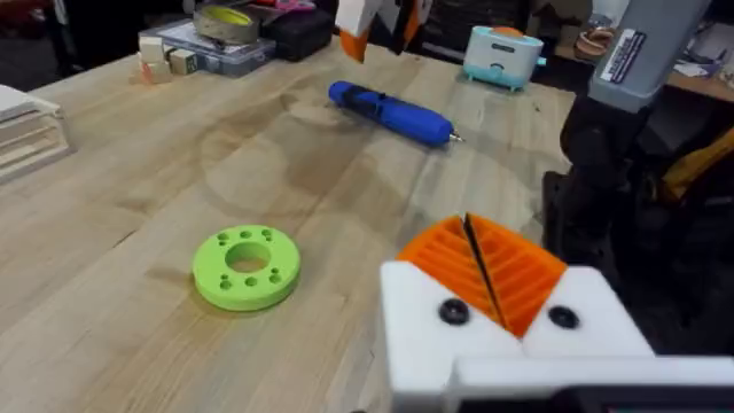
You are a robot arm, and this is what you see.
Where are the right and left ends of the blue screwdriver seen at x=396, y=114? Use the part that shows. x=461, y=142 and x=329, y=87
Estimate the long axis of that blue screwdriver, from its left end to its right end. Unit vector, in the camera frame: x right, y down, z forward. (0.81, 0.44, -0.39)
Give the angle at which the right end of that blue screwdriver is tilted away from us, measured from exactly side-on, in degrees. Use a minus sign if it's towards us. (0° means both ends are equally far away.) -25
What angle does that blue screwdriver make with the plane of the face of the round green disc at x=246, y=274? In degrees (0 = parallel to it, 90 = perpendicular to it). 0 degrees
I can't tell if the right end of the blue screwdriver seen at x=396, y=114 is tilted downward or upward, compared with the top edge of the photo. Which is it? down
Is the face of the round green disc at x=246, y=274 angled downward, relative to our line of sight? no
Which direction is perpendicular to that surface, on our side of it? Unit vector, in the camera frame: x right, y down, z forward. (0.14, -0.78, -0.61)
